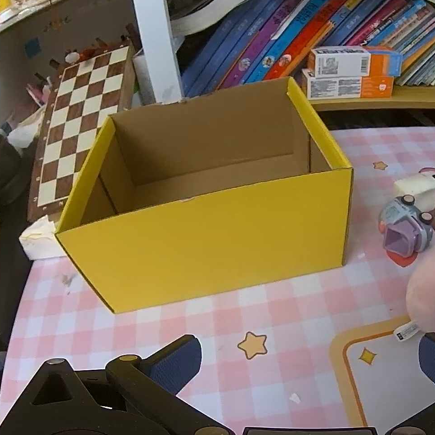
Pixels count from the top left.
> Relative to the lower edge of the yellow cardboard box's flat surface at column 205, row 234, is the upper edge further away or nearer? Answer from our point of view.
nearer
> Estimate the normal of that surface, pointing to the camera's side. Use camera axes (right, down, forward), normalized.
[0.06, 0.65, -0.76]
